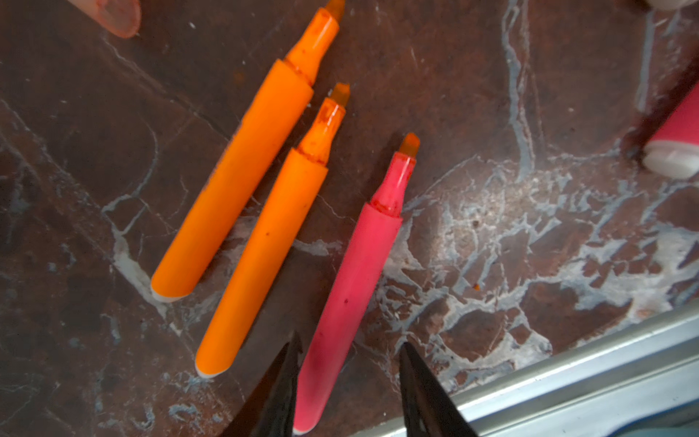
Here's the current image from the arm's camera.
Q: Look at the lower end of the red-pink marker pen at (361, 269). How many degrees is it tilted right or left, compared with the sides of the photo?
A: 22 degrees left
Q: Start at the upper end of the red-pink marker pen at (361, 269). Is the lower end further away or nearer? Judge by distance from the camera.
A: further away
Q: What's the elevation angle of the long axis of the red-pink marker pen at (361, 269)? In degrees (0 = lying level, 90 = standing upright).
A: 2 degrees
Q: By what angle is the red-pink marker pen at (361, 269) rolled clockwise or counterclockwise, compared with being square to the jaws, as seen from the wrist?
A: 22 degrees clockwise
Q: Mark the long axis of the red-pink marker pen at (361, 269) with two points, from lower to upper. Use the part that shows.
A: (295, 434) and (414, 134)
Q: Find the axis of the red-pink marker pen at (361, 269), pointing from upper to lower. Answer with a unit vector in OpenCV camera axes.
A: [-0.36, 0.91, 0.19]
